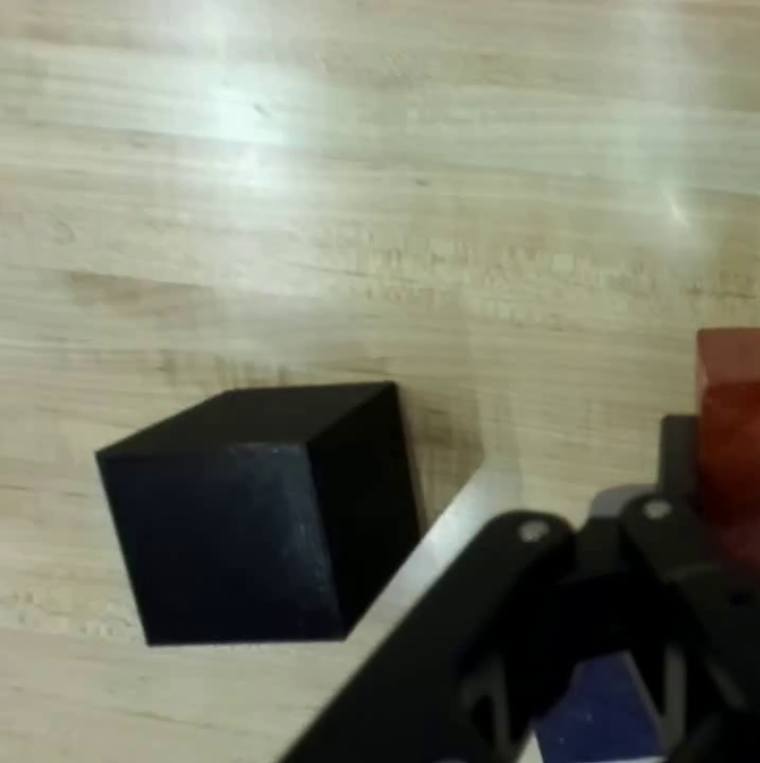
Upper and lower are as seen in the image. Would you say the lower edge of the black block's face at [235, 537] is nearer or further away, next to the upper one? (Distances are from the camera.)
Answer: further away
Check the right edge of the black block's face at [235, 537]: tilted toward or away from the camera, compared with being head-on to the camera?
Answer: toward
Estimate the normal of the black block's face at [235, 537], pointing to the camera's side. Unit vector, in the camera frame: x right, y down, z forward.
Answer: x=-0.38, y=0.23, z=-0.90
